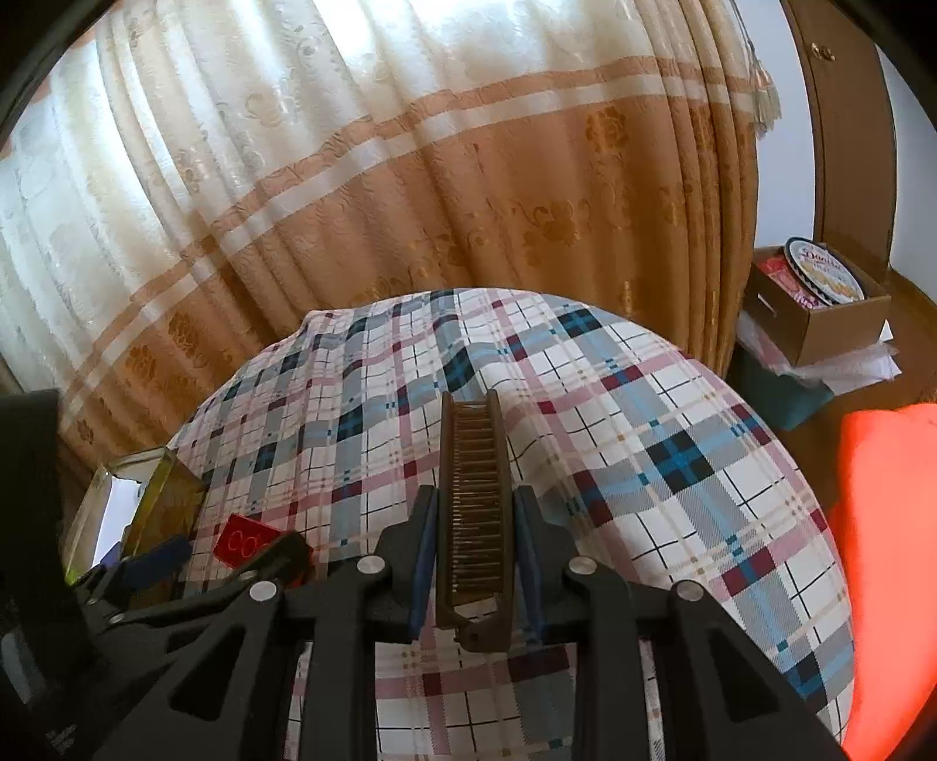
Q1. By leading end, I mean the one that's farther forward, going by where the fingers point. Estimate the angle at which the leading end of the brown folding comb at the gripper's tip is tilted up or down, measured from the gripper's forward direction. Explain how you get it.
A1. Ends: upper 469,390; lower 476,653
Axis, lower to upper (right, down, forward): x=-0.01, y=-0.71, z=0.70
Fingers: x=0.01, y=-0.20, z=0.98
Result: Up by 34°

